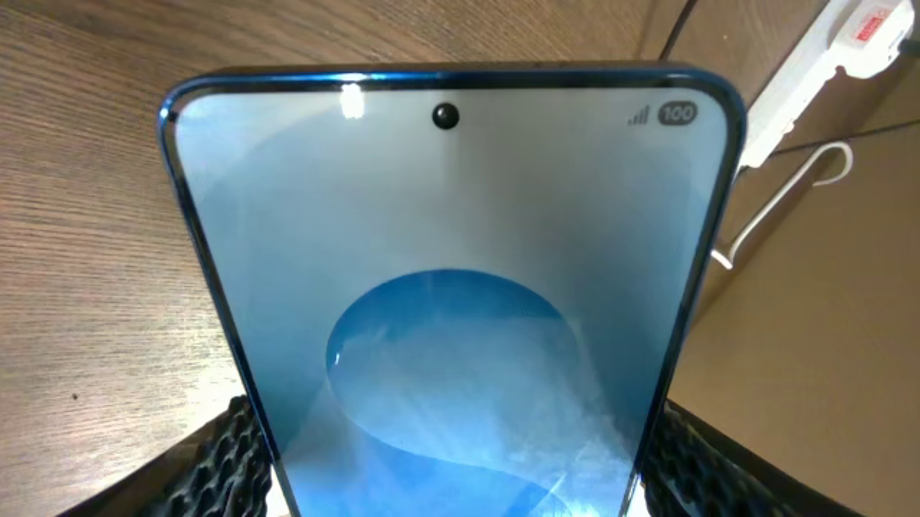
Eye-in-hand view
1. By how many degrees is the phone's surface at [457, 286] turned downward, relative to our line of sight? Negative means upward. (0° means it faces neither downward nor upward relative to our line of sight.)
27
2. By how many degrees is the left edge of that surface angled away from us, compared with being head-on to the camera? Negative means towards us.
3
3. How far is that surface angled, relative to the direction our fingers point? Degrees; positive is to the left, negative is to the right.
2
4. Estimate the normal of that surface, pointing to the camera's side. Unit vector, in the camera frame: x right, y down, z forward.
[-0.04, 0.41, -0.91]
